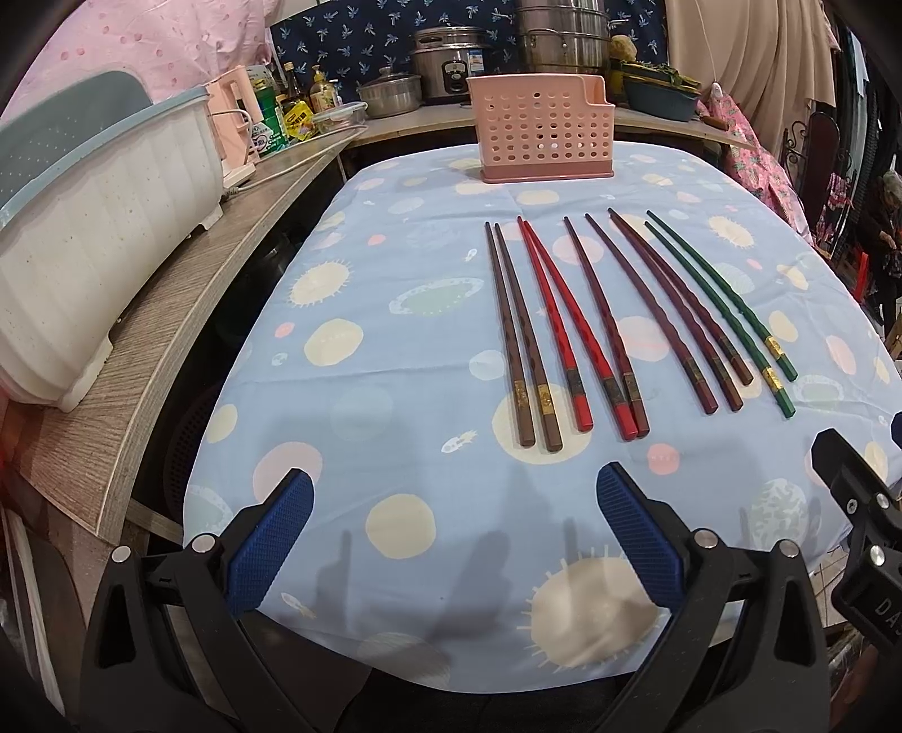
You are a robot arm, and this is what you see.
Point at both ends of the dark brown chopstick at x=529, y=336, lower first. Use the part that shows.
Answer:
x=556, y=451 and x=495, y=223
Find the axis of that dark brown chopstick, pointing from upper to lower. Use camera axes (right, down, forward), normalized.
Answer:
(0.04, 0.76, -0.65)
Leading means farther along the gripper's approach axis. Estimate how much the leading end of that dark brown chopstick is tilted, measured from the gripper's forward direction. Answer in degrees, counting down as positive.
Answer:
-34
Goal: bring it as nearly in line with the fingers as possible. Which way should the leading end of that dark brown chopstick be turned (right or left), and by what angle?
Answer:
Turn it right by 2 degrees.
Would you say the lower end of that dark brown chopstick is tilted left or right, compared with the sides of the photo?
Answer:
Right.
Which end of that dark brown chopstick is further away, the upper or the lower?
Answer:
Upper.
